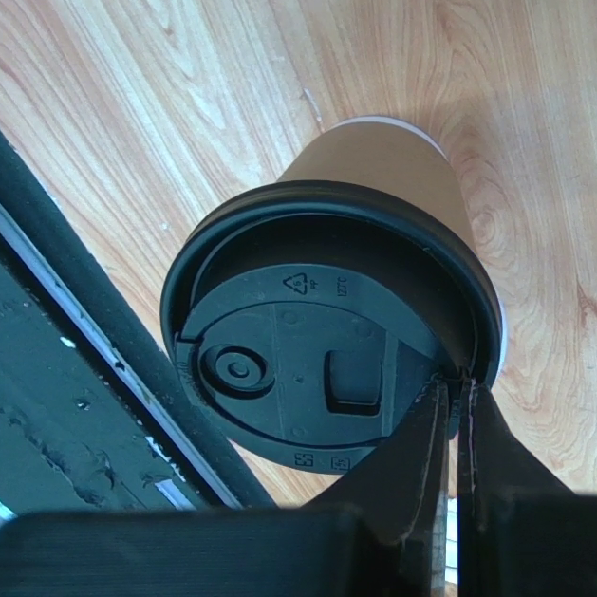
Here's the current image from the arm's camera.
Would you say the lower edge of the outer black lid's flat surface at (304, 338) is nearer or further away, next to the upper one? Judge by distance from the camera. Further away
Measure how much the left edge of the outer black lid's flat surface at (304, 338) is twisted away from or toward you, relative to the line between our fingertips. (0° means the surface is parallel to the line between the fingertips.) 3 degrees away
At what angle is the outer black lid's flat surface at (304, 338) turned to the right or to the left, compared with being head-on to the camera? 18 degrees left
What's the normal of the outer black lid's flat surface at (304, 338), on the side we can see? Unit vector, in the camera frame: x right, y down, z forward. (-0.27, 0.54, -0.80)
